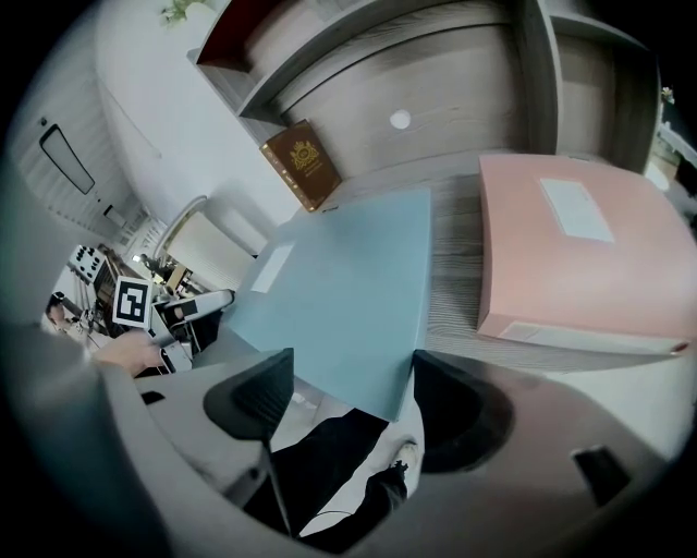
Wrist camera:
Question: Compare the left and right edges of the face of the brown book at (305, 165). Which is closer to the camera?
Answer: The left edge

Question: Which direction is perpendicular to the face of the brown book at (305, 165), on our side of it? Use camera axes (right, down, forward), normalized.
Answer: [0.74, 0.21, -0.64]

